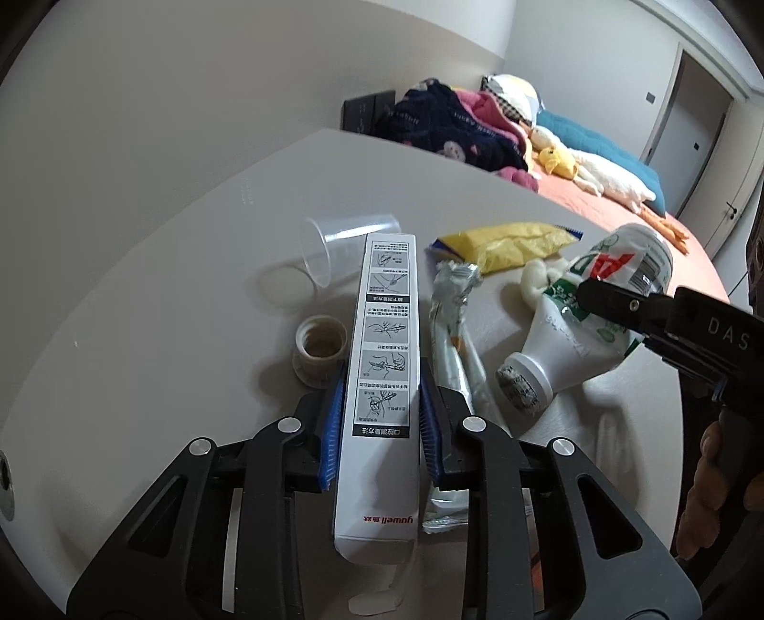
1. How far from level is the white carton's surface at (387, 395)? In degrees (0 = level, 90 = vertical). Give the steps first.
Normal (right, down, forward): [0.07, -0.58, -0.81]
Up: [0.10, -0.60, -0.79]
Result: 3 degrees
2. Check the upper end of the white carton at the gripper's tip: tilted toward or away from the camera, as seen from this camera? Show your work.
Ends: upper (393, 234); lower (371, 564)
Axis, lower to upper (right, down, forward): [0.07, -0.81, 0.58]
Result: away from the camera
